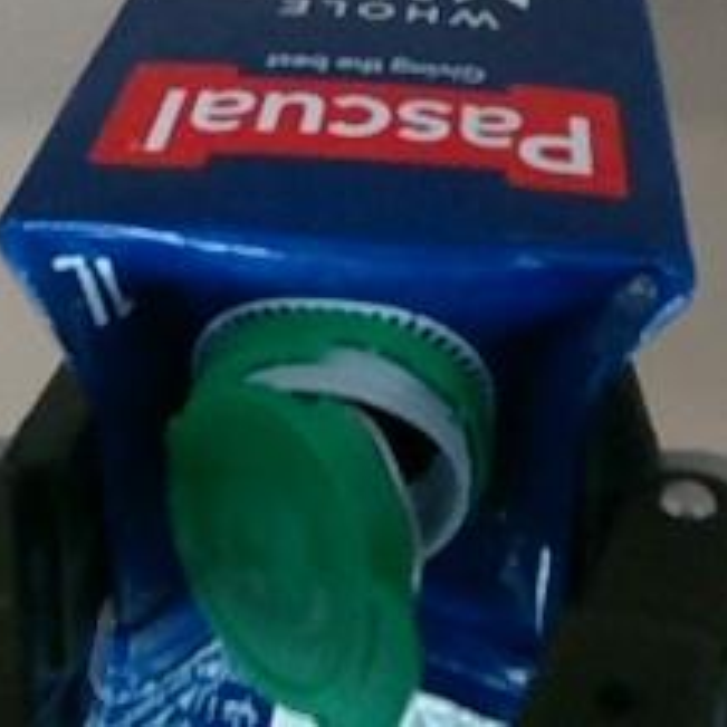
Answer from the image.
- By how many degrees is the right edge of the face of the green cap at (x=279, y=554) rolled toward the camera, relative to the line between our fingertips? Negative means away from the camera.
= 29
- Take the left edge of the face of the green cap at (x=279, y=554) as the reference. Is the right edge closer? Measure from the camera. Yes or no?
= Yes
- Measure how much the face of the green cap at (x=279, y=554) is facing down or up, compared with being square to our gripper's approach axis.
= Down by 6°
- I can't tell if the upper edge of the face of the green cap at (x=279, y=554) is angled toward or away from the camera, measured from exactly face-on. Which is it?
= Toward
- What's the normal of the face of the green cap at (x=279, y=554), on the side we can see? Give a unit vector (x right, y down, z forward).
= x=-0.53, y=0.44, z=-0.73
